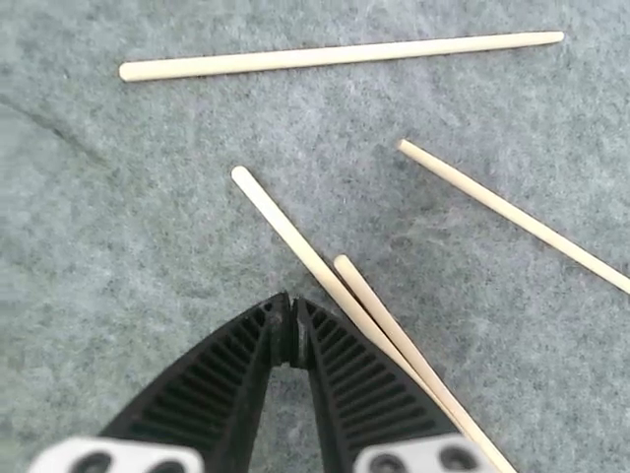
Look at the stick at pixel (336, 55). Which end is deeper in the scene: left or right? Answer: Right.
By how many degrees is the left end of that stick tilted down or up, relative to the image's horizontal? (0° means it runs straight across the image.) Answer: Down by 5°.
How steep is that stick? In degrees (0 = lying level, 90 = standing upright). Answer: 0°.
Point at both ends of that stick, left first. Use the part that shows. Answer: (119, 73) and (563, 36)
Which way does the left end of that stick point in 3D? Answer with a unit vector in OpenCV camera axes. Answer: (-0.91, 0.22, -0.34)
